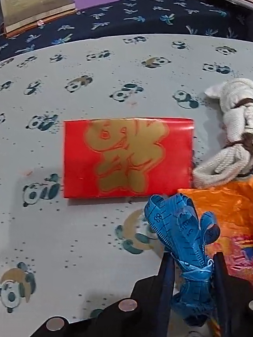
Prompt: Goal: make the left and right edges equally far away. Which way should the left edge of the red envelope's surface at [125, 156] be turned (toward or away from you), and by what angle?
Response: turn it 5 deg toward me

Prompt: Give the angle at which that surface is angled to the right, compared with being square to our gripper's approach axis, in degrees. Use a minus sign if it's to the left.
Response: 10

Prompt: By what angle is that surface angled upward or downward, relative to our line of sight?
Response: 3 deg downward

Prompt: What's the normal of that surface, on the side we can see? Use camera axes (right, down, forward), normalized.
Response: x=-0.07, y=0.09, z=-0.99

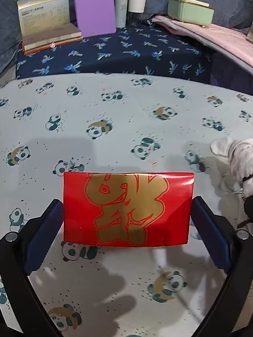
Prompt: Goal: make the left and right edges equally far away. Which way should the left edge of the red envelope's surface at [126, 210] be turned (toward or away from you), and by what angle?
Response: turn it 2 deg toward me

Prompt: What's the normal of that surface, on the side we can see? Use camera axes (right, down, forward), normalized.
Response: x=-0.04, y=-0.03, z=-1.00

